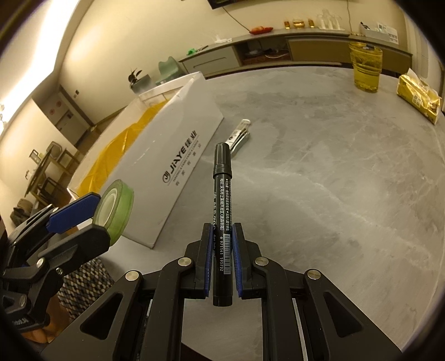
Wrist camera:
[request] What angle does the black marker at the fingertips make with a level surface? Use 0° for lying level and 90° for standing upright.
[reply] 7°
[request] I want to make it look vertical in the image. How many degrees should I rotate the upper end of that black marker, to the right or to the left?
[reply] 0°
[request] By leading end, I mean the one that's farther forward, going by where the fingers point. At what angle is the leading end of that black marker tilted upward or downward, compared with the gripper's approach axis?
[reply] 47° up
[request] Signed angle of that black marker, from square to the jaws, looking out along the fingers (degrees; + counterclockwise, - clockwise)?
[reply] 0
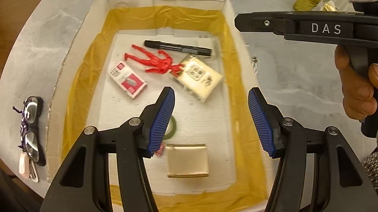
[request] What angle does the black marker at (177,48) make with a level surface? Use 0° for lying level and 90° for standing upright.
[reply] 9°
